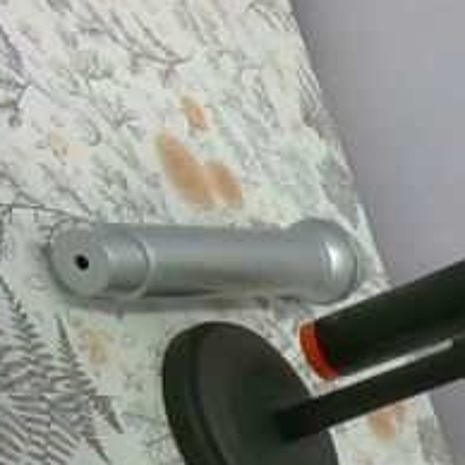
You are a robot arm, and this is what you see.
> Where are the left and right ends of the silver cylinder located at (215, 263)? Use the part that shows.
(50, 263) and (361, 263)
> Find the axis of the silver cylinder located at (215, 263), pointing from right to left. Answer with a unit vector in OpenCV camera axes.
(-0.52, 0.01, -0.86)
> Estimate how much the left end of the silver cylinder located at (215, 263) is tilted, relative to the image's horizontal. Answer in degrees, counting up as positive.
0
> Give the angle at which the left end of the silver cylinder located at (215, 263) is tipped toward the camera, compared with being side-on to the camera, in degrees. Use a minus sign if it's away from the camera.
59
